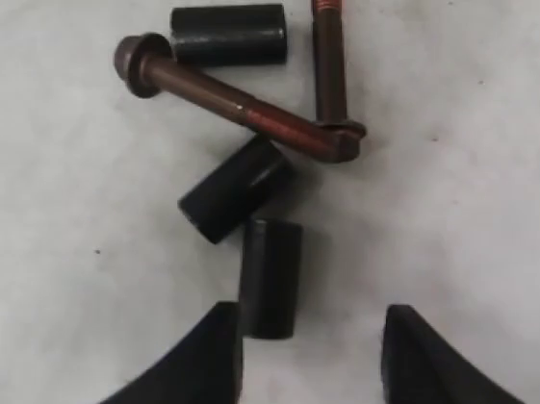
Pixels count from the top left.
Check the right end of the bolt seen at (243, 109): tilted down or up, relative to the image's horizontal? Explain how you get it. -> Ends: right (354, 160); left (116, 50)
Result: down
